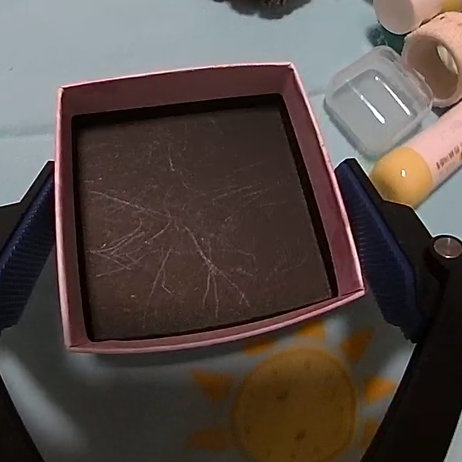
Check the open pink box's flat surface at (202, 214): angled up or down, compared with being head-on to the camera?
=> up
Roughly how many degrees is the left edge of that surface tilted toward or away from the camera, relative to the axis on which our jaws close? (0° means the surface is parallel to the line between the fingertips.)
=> 1 degree away from the camera
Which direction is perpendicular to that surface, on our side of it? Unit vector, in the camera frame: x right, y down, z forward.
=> (0.05, -0.25, -0.97)
